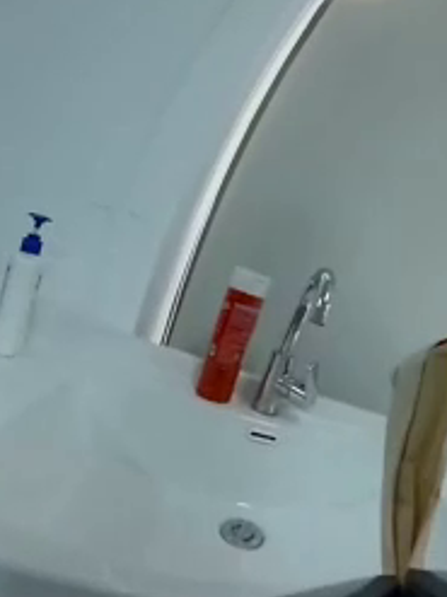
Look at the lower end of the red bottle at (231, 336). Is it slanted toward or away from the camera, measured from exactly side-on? away from the camera
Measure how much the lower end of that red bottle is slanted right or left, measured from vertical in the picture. left by 19 deg
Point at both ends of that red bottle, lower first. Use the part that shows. (211, 401) and (255, 272)
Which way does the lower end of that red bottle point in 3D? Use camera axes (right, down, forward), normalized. (-0.33, 0.94, 0.10)
